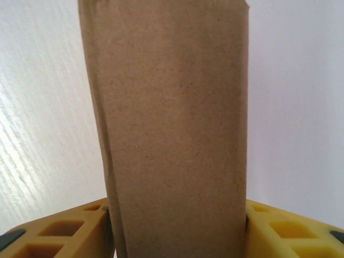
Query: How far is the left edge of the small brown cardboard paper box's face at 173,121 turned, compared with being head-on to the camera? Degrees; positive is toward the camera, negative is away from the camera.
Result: 4
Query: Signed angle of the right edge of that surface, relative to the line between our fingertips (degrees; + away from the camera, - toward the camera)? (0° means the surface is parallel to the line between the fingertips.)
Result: 4
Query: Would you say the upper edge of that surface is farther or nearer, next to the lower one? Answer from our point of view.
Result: Nearer.
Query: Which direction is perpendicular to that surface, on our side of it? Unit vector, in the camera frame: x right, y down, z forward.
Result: (0.07, 0.21, -0.97)
